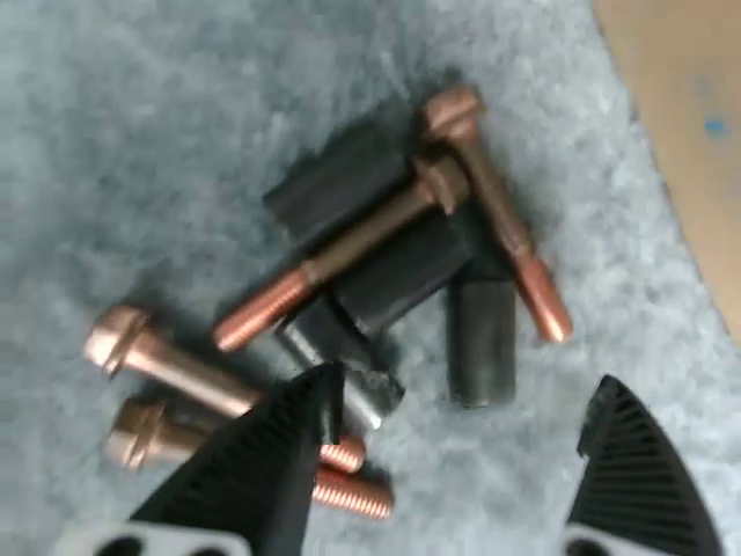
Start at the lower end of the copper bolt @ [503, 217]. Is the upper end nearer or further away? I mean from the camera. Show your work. Ends: upper [443, 92]; lower [564, 340]
Axis, lower to upper (right, down, forward): [-0.48, -0.85, -0.21]
Result: nearer
